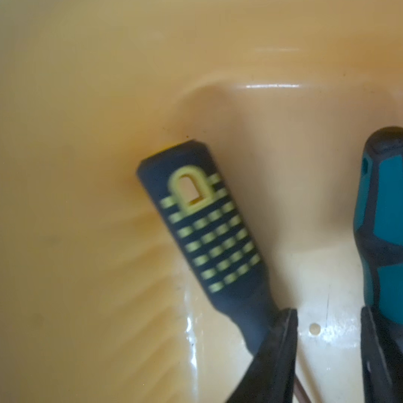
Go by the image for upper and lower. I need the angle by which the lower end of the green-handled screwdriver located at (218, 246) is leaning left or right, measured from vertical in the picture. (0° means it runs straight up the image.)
Right by 27°.
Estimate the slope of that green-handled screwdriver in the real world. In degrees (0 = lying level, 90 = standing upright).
6°.
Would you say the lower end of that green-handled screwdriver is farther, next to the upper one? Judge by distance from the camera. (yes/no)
Yes.
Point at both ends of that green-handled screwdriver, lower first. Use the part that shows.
(268, 343) and (167, 149)
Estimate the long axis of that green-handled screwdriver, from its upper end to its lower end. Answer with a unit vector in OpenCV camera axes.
[0.45, 0.89, 0.11]
